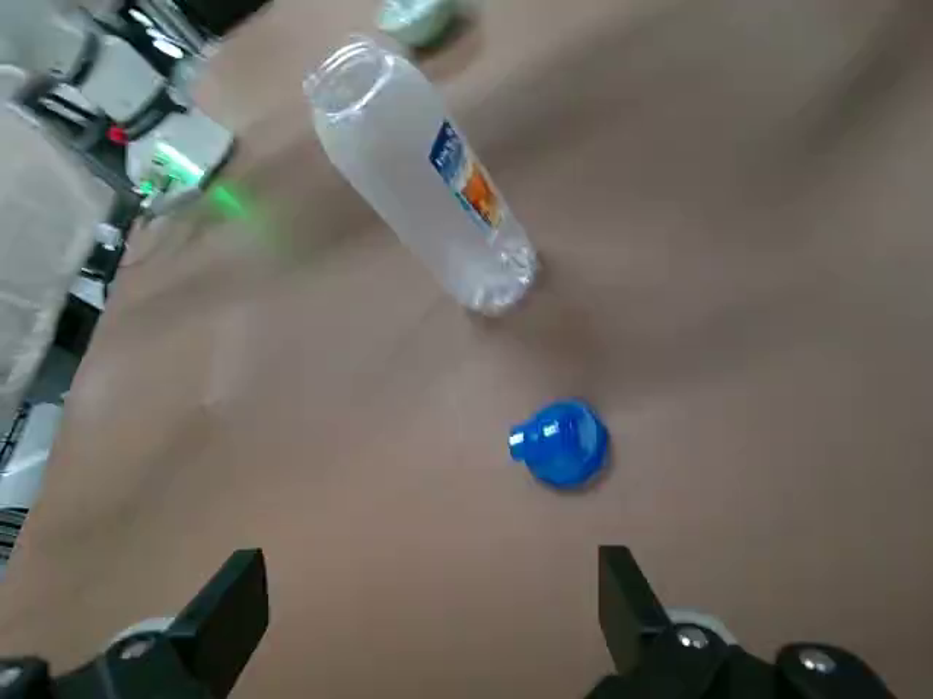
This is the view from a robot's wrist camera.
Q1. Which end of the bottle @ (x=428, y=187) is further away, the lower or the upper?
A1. lower

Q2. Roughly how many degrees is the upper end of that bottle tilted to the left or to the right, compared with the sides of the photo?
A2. left by 37 degrees

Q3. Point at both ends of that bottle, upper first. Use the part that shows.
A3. (x=329, y=56) and (x=516, y=302)

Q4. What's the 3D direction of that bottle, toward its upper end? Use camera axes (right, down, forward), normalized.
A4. (-0.49, -0.50, -0.72)

